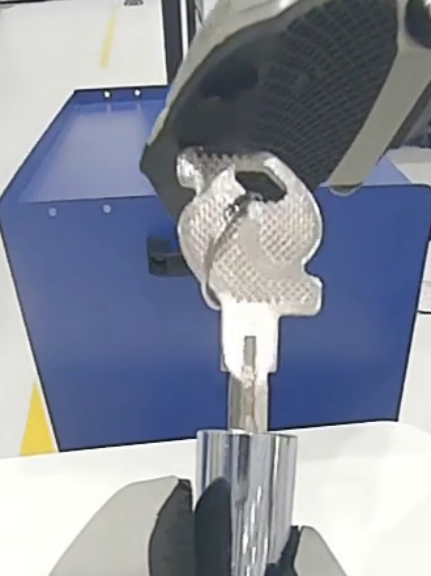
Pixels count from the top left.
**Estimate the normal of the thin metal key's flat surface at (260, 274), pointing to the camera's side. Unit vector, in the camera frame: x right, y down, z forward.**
(0.15, -0.32, -0.93)

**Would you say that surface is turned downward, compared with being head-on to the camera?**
No.

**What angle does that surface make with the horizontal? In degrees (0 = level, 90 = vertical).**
50 degrees.

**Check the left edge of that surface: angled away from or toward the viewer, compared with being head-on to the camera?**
Toward the viewer.

